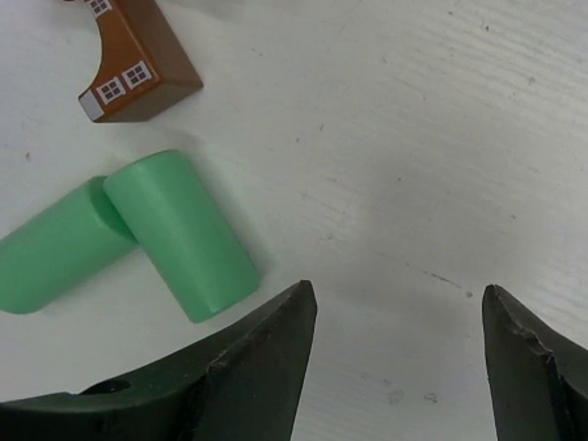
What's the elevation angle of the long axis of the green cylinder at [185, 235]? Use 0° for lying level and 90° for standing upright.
1°.
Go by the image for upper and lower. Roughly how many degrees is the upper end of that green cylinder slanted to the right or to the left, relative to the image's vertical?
32° to the left.
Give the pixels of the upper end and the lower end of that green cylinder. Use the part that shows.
[138, 160] and [230, 306]
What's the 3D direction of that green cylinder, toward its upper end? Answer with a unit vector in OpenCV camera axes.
[-0.50, -0.87, -0.03]
